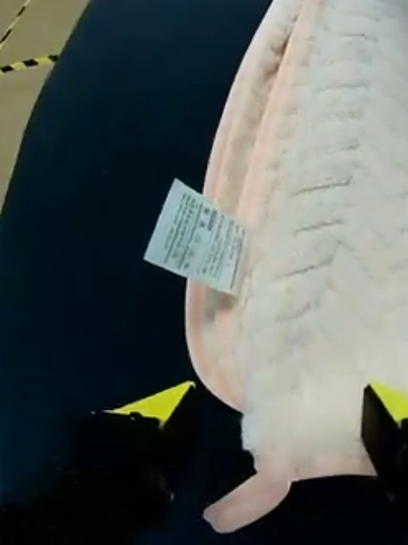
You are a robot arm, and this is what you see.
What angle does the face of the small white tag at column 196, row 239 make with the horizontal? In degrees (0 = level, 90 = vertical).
62 degrees.

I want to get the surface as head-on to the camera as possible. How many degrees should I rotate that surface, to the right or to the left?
Turn it 46 degrees to the left.

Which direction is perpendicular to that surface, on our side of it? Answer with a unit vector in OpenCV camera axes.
(0.73, 0.02, -0.68)

